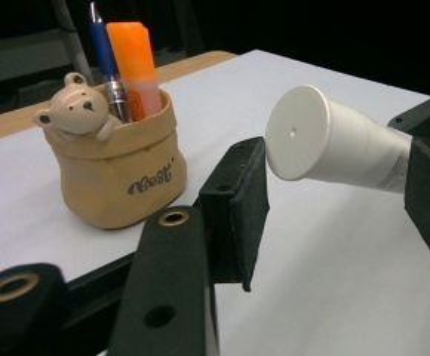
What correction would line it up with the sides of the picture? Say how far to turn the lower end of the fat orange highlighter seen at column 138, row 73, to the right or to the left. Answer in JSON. {"turn": "left", "degrees": 13}
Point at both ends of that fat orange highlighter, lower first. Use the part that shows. column 149, row 119 and column 126, row 22
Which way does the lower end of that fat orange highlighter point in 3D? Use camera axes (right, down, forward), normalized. (0.15, 0.92, 0.36)
